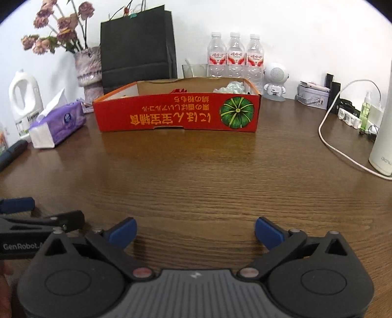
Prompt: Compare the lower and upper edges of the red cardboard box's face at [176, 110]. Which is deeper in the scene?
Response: Lower.

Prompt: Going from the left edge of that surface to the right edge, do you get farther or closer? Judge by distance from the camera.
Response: Closer.

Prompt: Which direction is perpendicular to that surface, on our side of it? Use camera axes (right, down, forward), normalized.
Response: x=-0.12, y=0.58, z=-0.81

